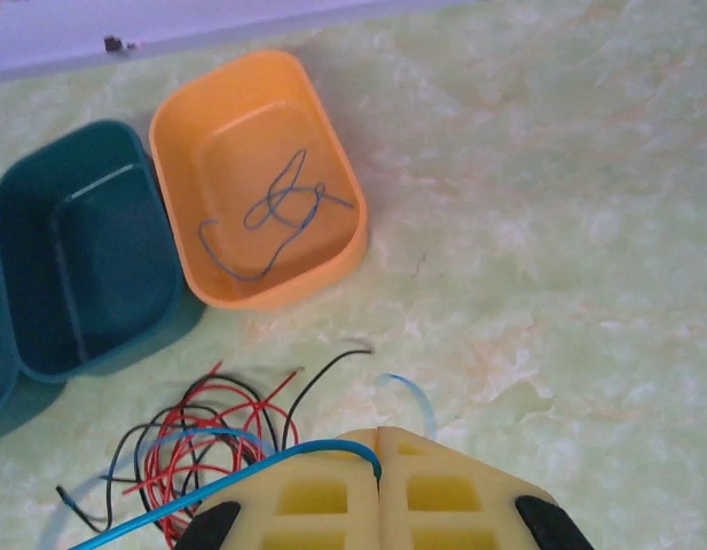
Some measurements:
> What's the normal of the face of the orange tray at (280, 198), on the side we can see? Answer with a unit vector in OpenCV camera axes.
x=-0.22, y=-0.29, z=-0.93
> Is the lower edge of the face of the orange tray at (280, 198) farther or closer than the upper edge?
closer
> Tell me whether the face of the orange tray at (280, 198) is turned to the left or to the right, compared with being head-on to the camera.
left
